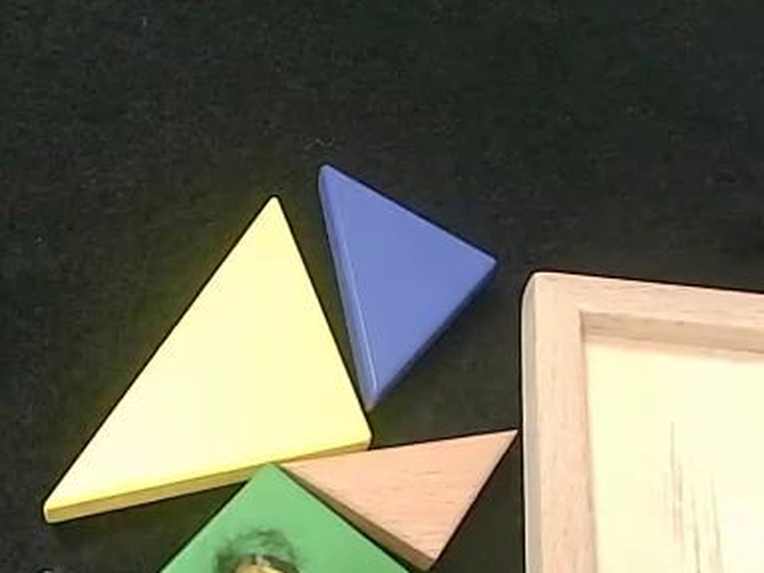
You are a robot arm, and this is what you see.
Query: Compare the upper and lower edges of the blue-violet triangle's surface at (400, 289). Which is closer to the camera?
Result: Lower
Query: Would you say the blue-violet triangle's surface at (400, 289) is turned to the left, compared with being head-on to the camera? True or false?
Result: False
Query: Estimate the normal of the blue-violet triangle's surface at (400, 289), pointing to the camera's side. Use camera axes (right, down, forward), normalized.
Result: x=0.20, y=-0.55, z=-0.81
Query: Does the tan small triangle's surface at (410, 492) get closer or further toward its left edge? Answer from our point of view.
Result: Closer
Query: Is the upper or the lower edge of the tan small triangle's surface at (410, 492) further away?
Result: Upper
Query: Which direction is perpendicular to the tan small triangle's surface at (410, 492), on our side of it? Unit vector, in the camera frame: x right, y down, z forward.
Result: x=0.28, y=-0.59, z=-0.75
